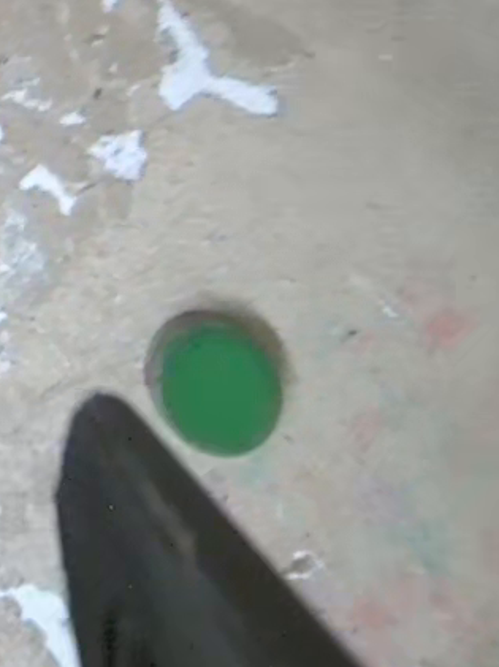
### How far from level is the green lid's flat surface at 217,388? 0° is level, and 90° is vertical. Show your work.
Normal (right, down, forward): [0.26, 0.18, -0.95]
Up: [0.28, 0.25, -0.93]
Result: 5°

